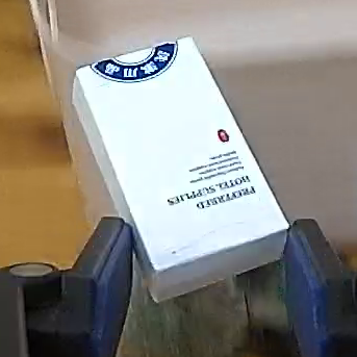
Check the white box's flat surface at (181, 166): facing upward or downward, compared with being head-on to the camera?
upward
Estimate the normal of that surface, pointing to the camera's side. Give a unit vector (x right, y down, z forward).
(-0.08, -0.52, -0.85)
